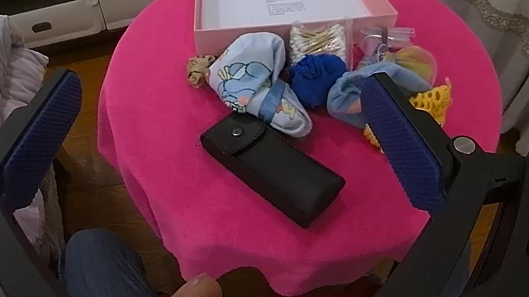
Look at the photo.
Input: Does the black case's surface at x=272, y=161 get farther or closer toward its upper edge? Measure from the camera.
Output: Farther
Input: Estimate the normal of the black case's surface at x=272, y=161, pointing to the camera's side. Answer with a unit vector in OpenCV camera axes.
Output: (-0.09, -0.53, -0.84)
